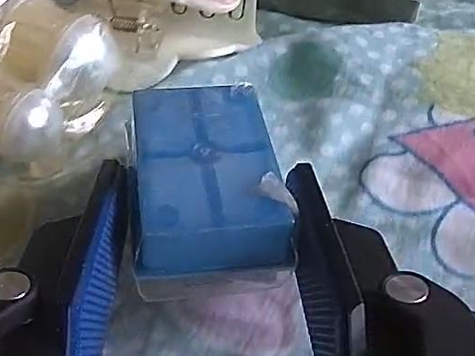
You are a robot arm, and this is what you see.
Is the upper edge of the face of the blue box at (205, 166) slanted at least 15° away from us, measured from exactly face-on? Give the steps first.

Normal (right, down, forward): [0.02, -0.60, -0.80]
Result: Yes

